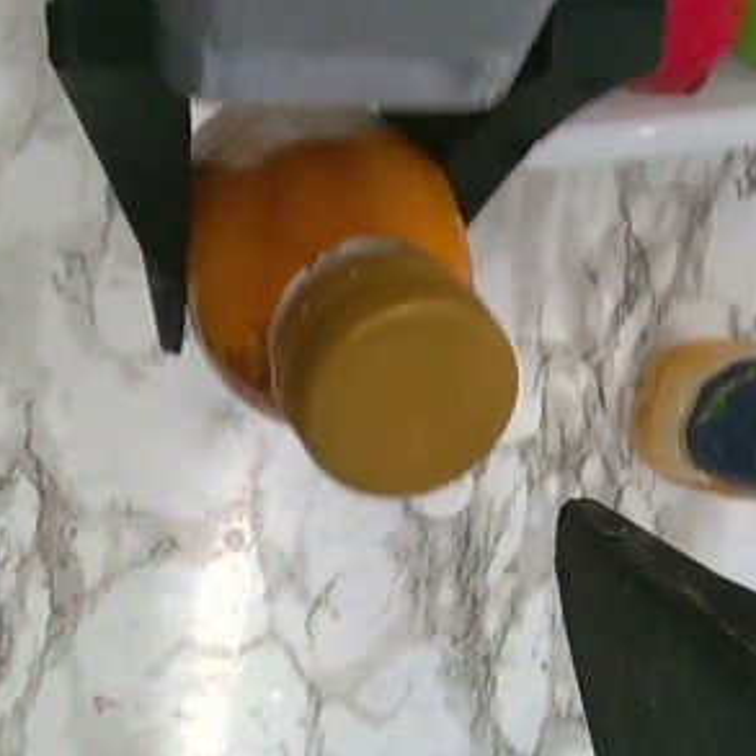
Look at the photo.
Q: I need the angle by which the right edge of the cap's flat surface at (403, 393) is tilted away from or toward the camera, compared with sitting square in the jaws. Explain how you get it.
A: Normal (right, down, forward): (0.28, 0.41, -0.87)
Line between the fingertips: (1.00, -0.01, 0.06)
Result: away by 12°
